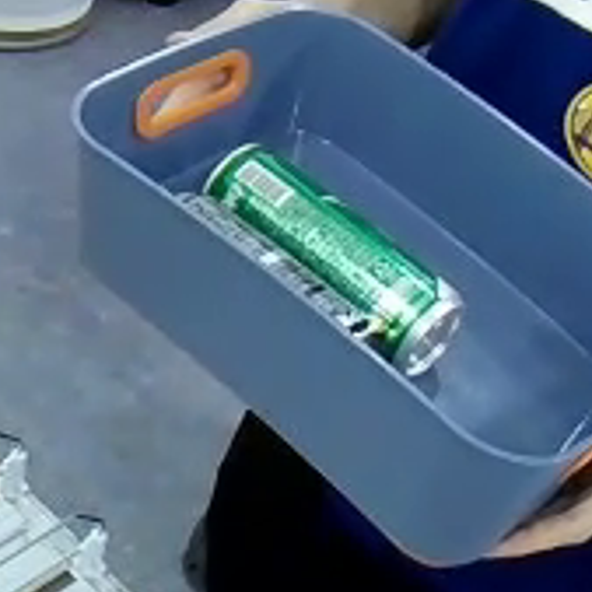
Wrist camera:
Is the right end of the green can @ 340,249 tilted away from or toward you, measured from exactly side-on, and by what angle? 21° toward me
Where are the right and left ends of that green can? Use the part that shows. 449,347 and 226,155
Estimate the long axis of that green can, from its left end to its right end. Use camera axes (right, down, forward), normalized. x=0.69, y=0.63, z=-0.36
